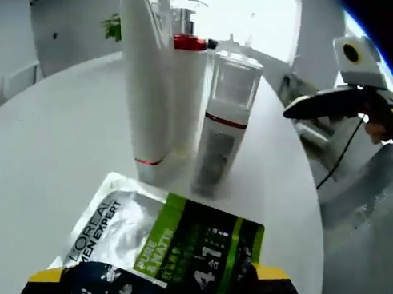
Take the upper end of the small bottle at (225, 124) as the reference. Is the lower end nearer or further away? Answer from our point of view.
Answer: further away
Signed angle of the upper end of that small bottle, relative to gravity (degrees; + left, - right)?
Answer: 0
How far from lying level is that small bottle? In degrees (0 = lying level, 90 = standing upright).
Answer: 88 deg
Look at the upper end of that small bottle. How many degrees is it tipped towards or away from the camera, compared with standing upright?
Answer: away from the camera by 2 deg
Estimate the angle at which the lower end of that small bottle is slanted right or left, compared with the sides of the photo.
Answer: left by 15 deg
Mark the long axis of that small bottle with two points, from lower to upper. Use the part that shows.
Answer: (203, 195) and (240, 54)
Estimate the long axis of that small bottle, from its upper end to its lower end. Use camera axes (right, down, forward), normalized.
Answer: [-0.17, 0.80, 0.57]
